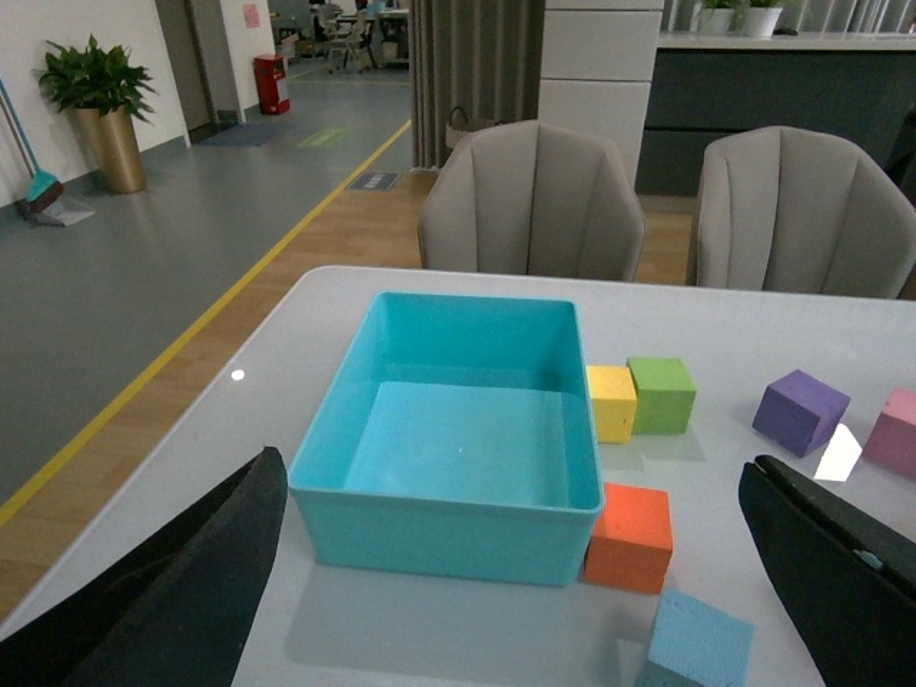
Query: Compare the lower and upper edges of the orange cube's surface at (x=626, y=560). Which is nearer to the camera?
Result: The upper edge
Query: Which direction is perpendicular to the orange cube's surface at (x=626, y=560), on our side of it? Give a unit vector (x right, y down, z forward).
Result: [-0.21, 0.55, -0.81]
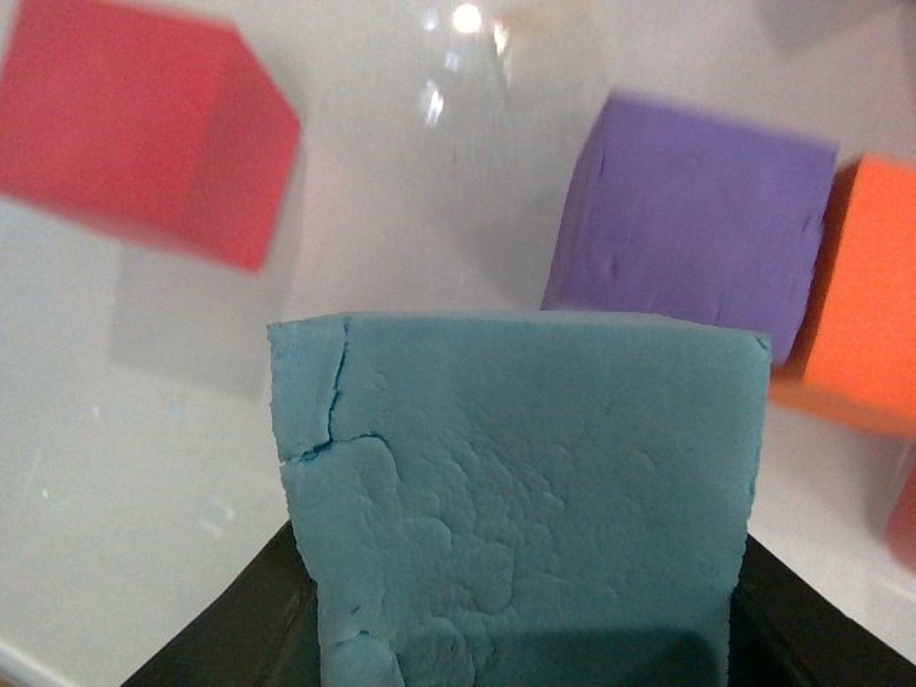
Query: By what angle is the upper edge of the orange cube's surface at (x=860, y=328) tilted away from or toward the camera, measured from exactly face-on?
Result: 6° away from the camera
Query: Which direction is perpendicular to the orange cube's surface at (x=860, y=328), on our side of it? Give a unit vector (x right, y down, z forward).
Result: [-0.08, -0.06, -1.00]
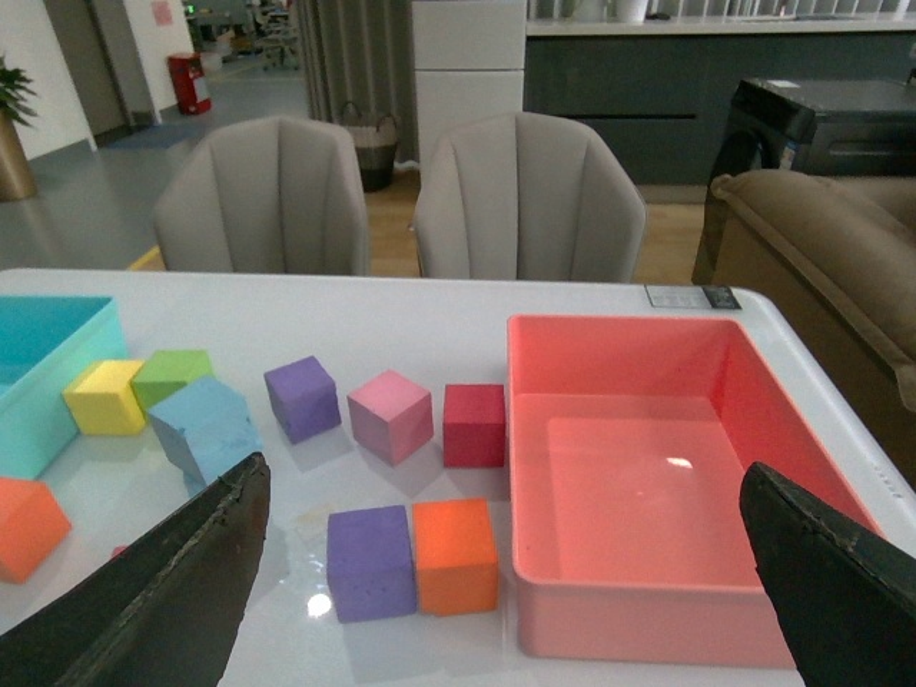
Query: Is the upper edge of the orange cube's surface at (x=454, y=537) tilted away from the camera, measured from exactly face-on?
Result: Yes
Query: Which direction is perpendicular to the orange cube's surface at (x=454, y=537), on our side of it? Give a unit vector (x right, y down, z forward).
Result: [-0.01, -0.81, -0.58]
